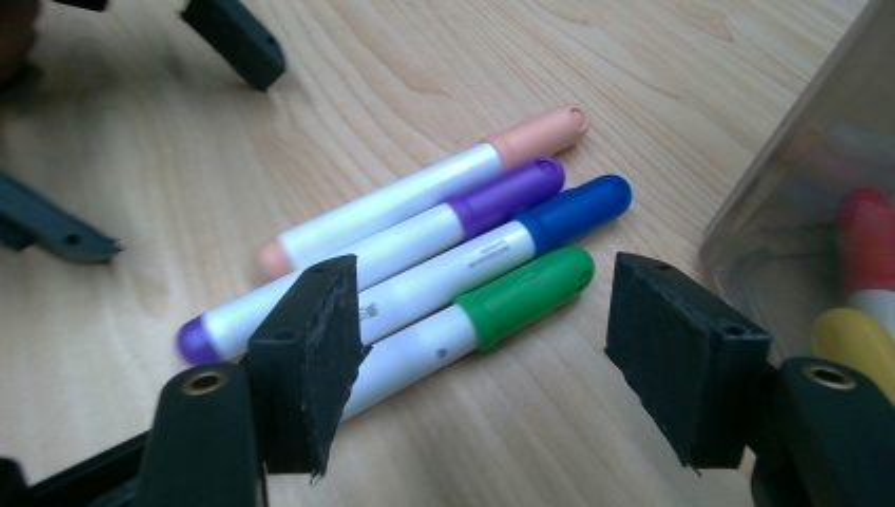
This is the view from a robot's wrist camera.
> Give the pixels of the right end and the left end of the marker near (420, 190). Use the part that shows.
(584, 113) and (257, 266)
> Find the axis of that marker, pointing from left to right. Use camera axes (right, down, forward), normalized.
(0.83, -0.44, 0.33)
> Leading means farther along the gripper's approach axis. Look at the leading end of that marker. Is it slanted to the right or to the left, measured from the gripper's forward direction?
Right.
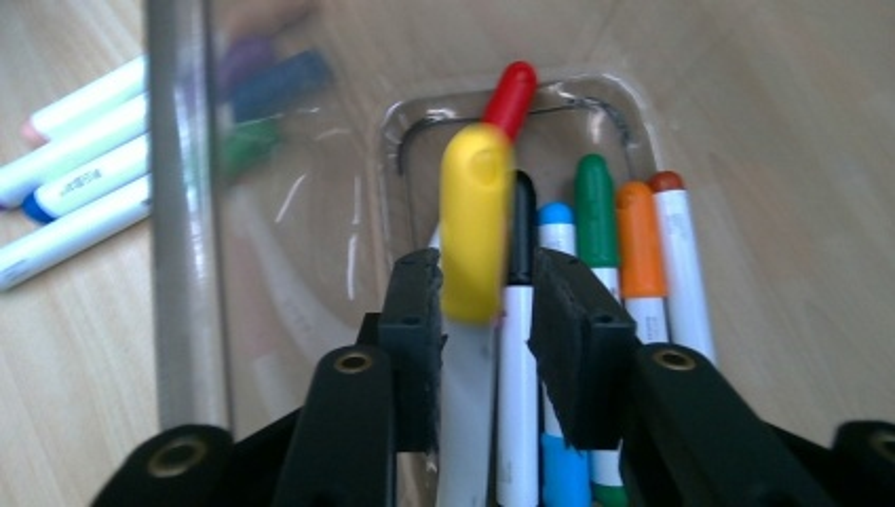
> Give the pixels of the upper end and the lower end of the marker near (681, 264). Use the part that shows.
(668, 170) and (694, 360)
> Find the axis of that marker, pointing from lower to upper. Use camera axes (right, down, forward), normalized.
(-0.06, -0.99, 0.15)
